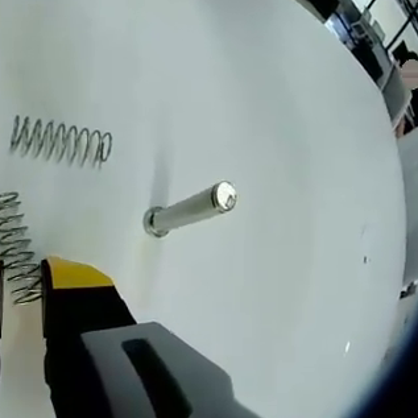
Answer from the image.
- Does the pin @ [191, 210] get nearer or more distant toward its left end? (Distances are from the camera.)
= more distant
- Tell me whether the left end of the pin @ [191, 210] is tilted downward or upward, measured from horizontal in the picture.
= down
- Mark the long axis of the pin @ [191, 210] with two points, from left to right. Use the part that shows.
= [144, 226] and [236, 191]
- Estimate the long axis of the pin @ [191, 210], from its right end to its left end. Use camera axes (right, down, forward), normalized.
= x=-0.63, y=0.19, z=0.76
